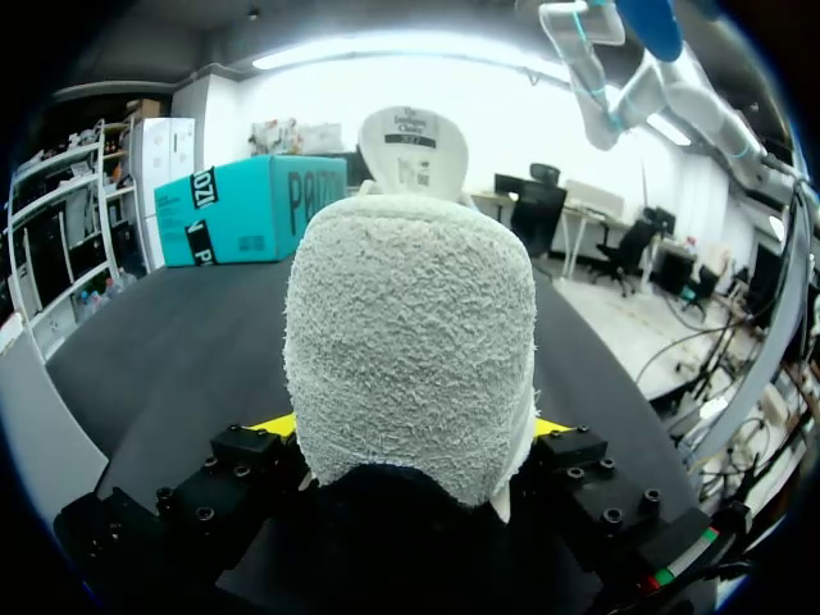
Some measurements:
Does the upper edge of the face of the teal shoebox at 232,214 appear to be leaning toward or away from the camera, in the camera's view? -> toward the camera
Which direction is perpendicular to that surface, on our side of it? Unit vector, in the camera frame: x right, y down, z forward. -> x=-0.01, y=0.49, z=-0.87
